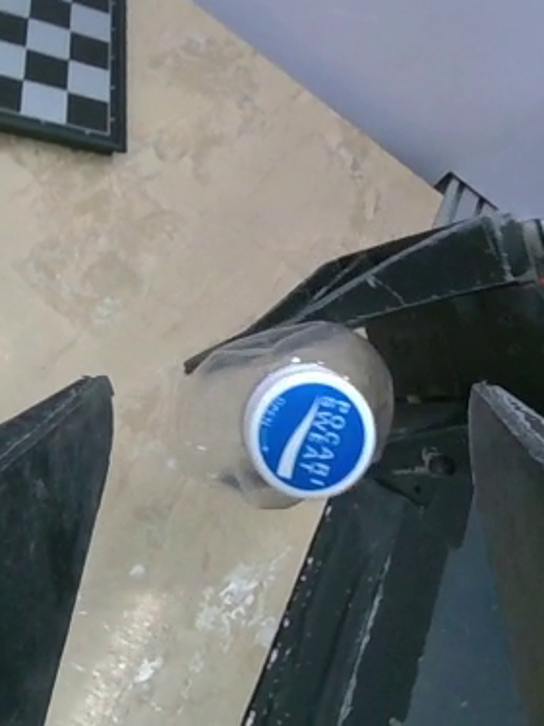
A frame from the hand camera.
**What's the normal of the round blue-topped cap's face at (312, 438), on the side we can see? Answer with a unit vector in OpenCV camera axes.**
[0.09, 0.00, -1.00]

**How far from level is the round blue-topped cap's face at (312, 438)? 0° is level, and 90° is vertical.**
32°

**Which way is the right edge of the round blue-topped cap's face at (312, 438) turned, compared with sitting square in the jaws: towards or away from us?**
Away

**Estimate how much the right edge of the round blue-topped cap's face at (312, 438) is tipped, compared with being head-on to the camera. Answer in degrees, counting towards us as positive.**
-8

